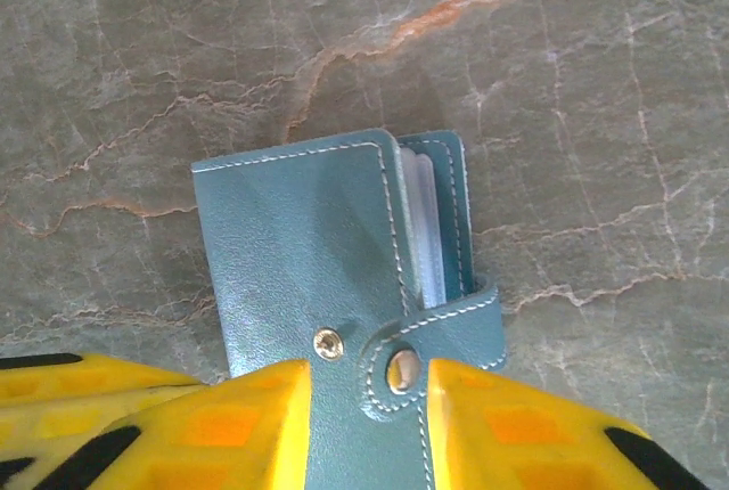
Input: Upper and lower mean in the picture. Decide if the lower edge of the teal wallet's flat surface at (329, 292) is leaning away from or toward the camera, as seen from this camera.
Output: Away from the camera.
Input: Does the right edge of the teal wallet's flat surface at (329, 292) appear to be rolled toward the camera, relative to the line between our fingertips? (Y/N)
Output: Y
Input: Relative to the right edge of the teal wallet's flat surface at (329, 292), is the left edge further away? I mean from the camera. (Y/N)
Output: Y
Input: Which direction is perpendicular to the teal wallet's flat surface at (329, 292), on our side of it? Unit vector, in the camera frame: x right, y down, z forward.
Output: (-0.42, 0.24, -0.88)
